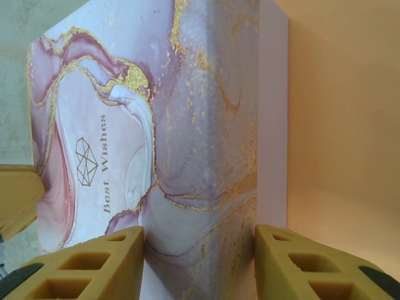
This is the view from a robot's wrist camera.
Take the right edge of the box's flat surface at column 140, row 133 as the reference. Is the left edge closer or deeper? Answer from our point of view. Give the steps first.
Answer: Normal (right, down, forward): (-0.63, 0.07, -0.77)
Result: deeper
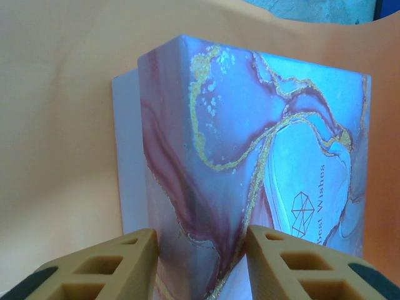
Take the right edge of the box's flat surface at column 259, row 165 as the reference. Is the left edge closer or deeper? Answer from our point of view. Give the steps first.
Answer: Normal (right, down, forward): (0.62, 0.10, -0.78)
Result: closer
